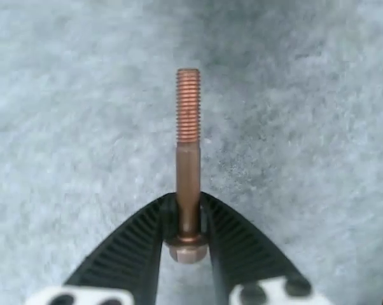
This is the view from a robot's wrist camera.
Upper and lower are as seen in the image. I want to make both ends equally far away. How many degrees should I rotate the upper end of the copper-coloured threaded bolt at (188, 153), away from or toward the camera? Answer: Turn it 3° away from the camera
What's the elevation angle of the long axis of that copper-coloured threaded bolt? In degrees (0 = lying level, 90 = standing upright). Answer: 16°
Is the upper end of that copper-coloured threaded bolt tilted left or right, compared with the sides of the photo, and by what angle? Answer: 0°
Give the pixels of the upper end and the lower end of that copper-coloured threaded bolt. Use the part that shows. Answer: (188, 68) and (188, 237)
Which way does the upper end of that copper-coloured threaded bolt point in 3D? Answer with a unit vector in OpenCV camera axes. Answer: x=0.00, y=-1.00, z=-0.04
